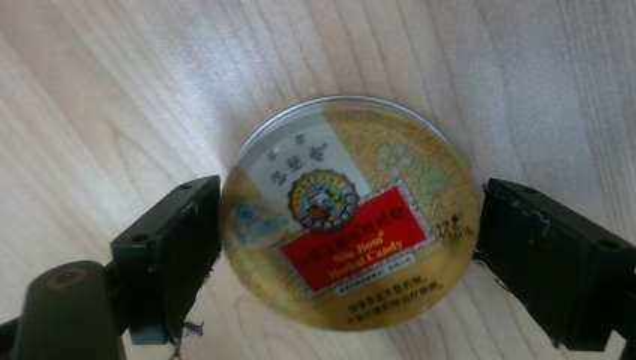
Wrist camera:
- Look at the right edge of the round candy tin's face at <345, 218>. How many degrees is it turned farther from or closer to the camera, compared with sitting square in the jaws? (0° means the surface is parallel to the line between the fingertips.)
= 4 degrees closer
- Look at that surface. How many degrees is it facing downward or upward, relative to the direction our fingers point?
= 2 degrees down
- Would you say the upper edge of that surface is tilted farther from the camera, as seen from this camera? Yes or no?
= no
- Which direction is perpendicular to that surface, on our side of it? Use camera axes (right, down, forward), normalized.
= (-0.06, 0.35, -0.94)
